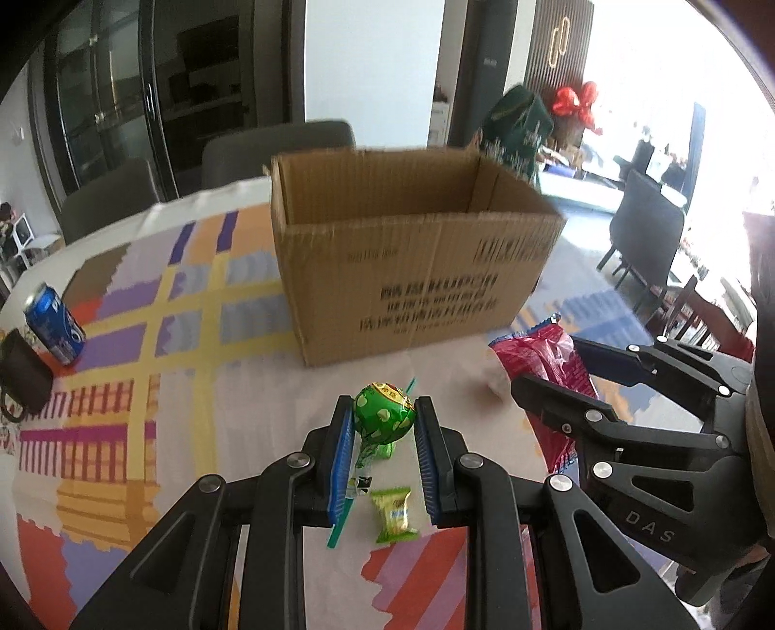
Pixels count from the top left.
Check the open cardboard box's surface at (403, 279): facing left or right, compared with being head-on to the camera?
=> Right
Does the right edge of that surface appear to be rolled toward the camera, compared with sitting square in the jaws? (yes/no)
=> No
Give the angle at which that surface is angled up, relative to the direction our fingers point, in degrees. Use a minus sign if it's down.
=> -38
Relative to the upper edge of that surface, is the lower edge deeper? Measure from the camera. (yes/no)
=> Yes
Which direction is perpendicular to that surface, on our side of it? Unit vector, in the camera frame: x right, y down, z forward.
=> (0.28, 0.75, -0.60)
